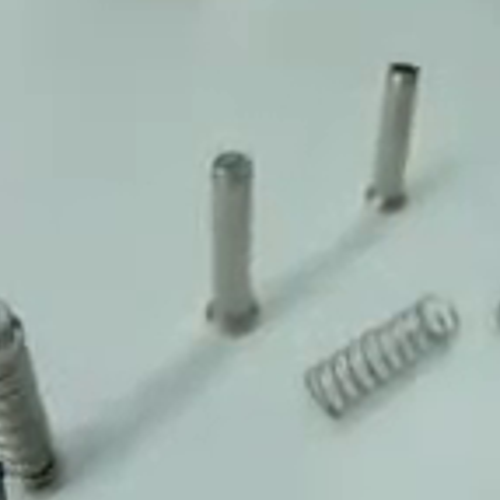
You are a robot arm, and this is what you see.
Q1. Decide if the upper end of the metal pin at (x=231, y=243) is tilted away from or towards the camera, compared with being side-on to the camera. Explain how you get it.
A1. Ends: upper (x=230, y=152); lower (x=234, y=334)
Axis, lower to upper (right, down, forward): [0.00, -0.78, -0.63]
Result: towards

